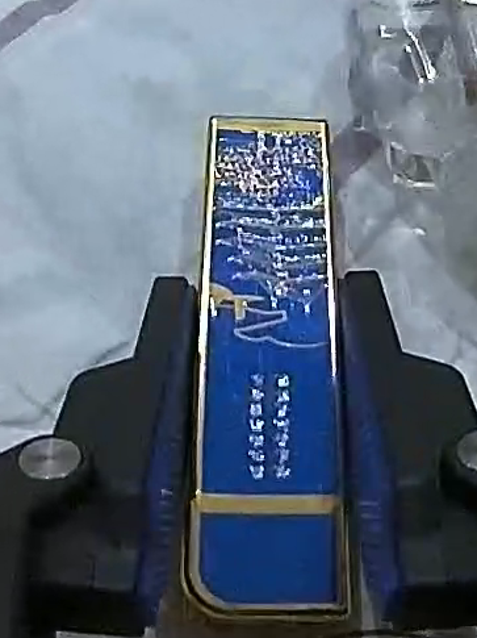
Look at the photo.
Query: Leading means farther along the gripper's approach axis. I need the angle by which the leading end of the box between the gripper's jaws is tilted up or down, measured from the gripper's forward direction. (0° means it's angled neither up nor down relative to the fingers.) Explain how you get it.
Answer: Ends: upper <262, 118>; lower <272, 620>
Axis, lower to upper (right, down, forward): (0.00, -0.89, 0.47)
Fingers: (0.01, -0.52, 0.85)
Result: Up by 31 degrees
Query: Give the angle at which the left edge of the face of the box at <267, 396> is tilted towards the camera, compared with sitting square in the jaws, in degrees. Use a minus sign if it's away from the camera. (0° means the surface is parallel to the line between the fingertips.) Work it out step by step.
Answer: Normal (right, down, forward): (-0.02, -0.47, -0.88)
Line between the fingertips: (1.00, 0.01, -0.01)
Result: -1
